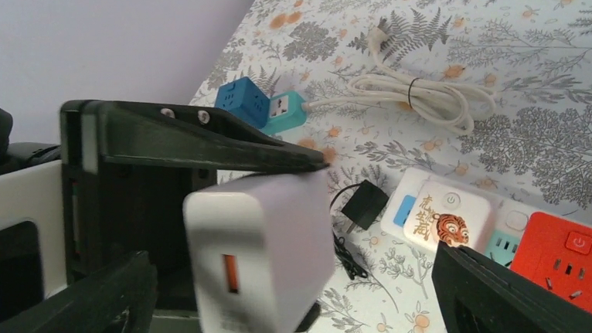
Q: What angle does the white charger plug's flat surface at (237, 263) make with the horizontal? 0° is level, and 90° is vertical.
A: 37 deg
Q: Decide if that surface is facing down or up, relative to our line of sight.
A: down
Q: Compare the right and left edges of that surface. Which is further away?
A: the left edge
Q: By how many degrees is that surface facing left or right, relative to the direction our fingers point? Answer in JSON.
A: {"direction": "left", "degrees": 23}
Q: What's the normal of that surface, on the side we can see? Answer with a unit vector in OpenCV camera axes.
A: [-0.41, 0.23, -0.88]
